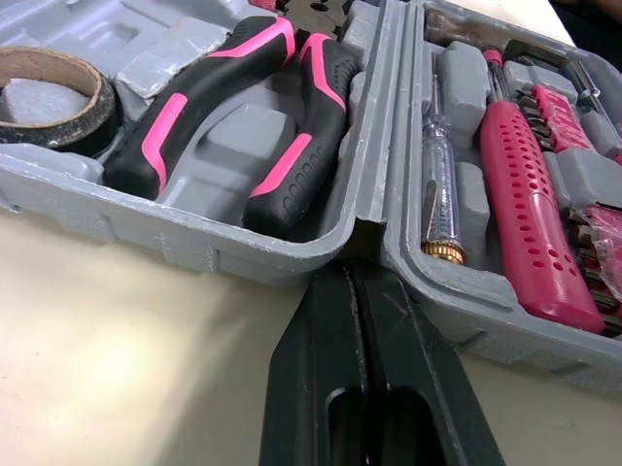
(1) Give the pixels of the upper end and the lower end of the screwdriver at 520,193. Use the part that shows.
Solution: 483,52 and 556,337
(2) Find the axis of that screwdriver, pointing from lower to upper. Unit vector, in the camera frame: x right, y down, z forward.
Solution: x=0.19, y=-0.73, z=0.66
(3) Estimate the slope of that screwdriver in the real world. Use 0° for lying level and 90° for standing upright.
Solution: 6°
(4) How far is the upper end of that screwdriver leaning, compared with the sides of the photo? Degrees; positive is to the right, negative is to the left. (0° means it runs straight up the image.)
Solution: -15
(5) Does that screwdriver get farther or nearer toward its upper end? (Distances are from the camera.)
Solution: farther
